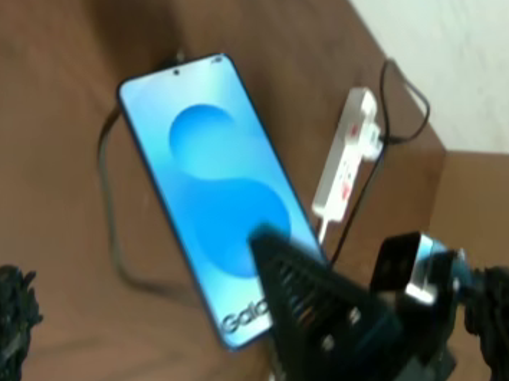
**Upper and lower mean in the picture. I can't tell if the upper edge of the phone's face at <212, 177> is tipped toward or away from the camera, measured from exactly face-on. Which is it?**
Away from the camera

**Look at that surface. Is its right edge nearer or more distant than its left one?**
More distant

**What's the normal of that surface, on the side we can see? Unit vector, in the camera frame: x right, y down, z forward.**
[0.31, -0.17, -0.94]

